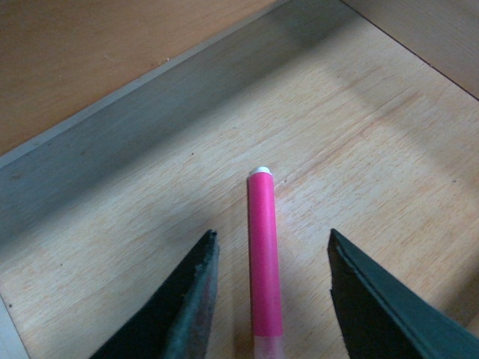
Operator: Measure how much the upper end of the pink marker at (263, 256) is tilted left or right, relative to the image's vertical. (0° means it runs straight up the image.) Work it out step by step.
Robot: Ends: upper (259, 167); lower (267, 358)
Result: Left by 2°.
